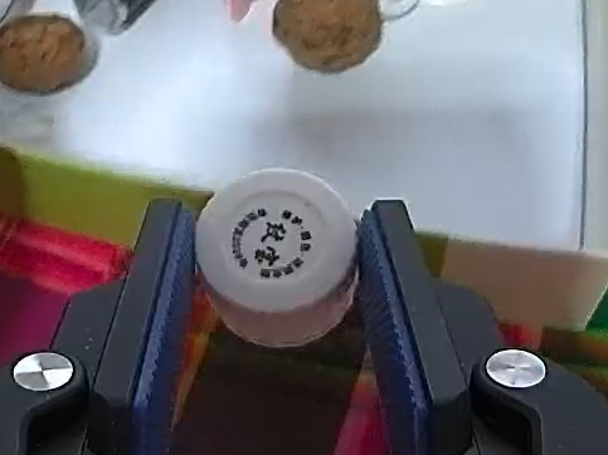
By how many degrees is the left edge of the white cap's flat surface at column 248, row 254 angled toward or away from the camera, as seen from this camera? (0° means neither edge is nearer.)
7° away from the camera
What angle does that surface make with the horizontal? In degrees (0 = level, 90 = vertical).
10°
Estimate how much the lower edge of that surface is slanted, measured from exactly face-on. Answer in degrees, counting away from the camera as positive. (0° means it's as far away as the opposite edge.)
-20
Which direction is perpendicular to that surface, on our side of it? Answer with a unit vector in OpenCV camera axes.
(-0.06, -0.37, -0.93)
